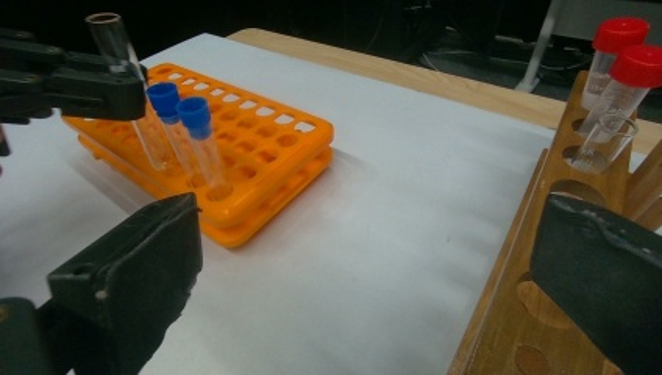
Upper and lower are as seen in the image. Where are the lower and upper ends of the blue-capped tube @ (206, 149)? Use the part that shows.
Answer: (222, 198) and (188, 97)
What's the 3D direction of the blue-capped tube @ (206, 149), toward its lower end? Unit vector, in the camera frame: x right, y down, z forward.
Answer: (-0.03, 0.65, 0.76)
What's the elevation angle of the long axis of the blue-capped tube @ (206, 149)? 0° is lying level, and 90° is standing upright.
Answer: 83 deg
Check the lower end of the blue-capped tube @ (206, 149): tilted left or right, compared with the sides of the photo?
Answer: right
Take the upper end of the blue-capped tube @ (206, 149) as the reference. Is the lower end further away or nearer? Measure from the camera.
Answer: further away
